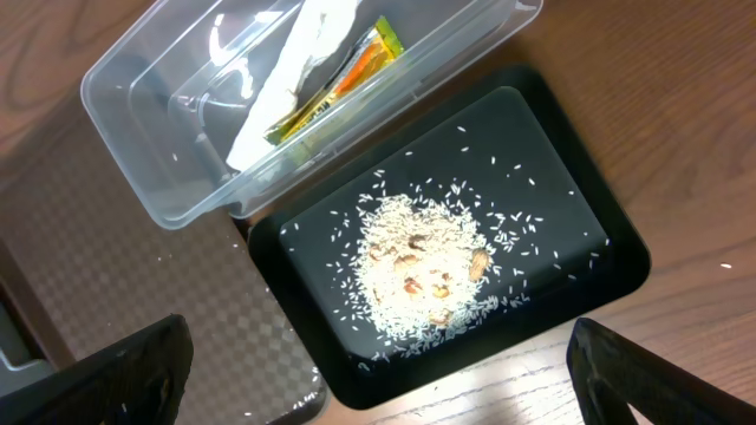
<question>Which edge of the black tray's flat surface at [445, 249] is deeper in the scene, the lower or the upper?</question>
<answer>The lower edge</answer>
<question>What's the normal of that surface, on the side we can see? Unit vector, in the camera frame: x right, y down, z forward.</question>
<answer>[-0.23, 0.13, -0.97]</answer>
